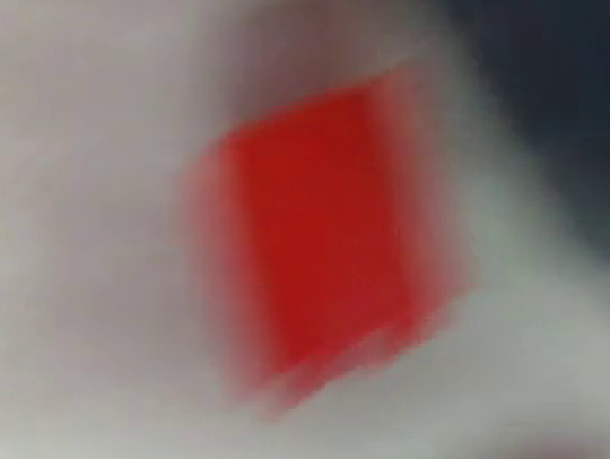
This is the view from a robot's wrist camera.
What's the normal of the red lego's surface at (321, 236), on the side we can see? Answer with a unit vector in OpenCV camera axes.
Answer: [0.00, -0.06, -1.00]
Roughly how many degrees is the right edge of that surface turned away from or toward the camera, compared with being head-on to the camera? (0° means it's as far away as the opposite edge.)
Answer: Away from the camera by 1°
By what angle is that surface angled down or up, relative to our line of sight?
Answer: Up by 3°
